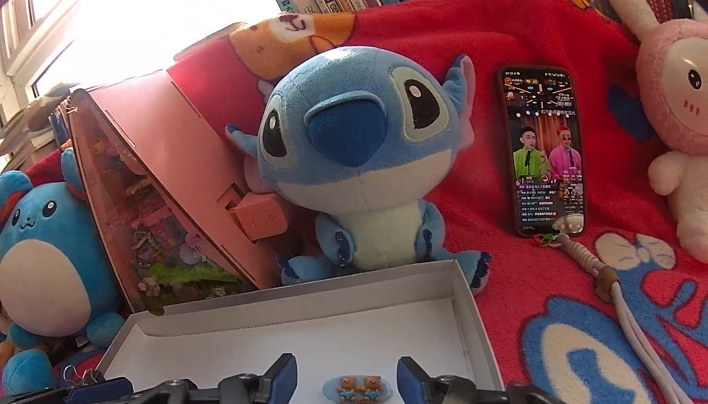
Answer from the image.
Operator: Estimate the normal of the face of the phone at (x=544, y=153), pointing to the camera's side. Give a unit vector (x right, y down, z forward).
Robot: [-0.25, 0.11, -0.96]
